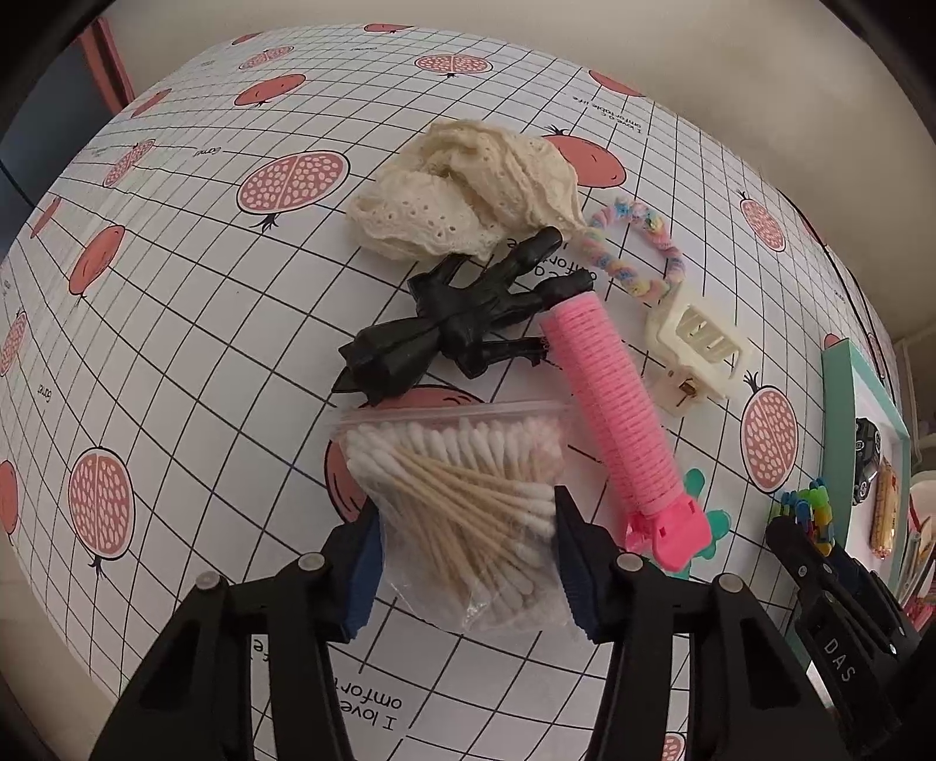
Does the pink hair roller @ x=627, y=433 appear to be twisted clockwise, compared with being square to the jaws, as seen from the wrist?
no
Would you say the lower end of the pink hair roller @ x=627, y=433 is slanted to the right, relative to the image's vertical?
yes
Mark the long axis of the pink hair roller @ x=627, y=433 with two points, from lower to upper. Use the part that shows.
x=677, y=570 and x=563, y=301
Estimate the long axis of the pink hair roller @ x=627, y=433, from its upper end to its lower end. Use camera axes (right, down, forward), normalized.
[0.42, 0.89, -0.14]
